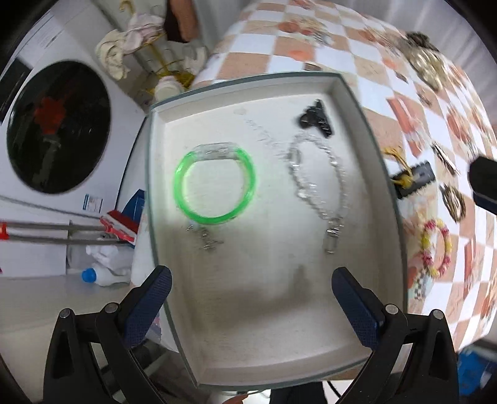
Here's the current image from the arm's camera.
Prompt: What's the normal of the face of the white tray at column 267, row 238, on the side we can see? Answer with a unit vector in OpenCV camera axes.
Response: (-0.09, -0.18, -0.98)

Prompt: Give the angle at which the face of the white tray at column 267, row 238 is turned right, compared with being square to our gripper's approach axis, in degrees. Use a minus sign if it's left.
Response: -6

